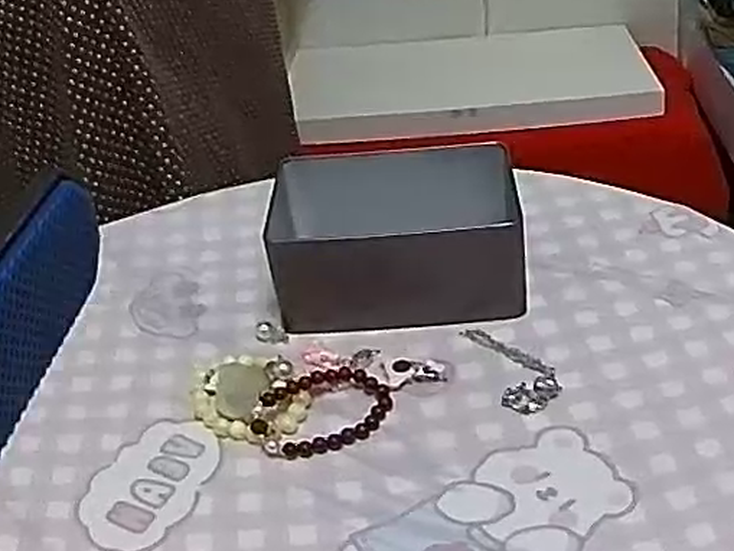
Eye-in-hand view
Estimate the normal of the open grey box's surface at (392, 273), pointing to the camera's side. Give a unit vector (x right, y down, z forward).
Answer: (-0.03, 0.60, -0.80)
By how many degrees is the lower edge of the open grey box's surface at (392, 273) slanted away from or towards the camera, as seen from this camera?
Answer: 37 degrees away.
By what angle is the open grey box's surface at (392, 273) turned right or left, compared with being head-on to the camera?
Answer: 0 degrees.
